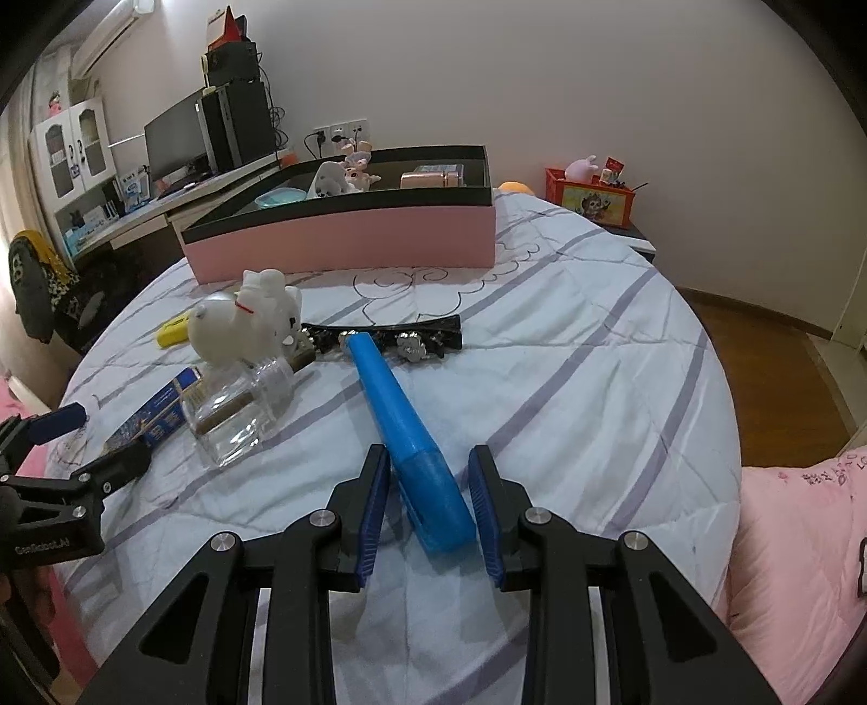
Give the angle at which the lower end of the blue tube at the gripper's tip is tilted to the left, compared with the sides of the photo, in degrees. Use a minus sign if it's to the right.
-25
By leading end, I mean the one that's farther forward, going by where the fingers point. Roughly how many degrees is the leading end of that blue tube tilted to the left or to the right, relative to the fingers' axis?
26 deg to the left
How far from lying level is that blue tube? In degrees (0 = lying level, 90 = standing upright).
1 deg
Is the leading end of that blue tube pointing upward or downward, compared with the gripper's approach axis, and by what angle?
29 deg upward
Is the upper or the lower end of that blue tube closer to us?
the lower end
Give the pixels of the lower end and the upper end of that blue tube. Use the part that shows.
(460, 549) and (356, 332)
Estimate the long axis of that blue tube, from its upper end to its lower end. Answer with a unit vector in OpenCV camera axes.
(0.41, 0.60, -0.68)
